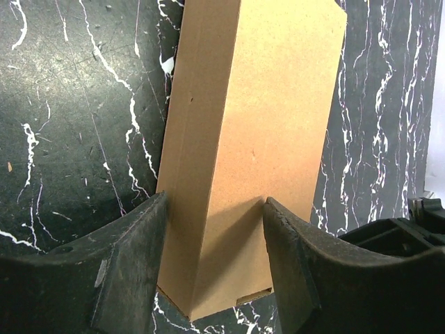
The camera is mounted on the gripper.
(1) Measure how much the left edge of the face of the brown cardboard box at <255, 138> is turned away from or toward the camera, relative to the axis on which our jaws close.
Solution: Toward by 39°
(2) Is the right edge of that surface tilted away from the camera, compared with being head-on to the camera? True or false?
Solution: True
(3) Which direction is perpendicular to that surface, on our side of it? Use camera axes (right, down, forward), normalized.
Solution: (0.64, 0.15, -0.76)
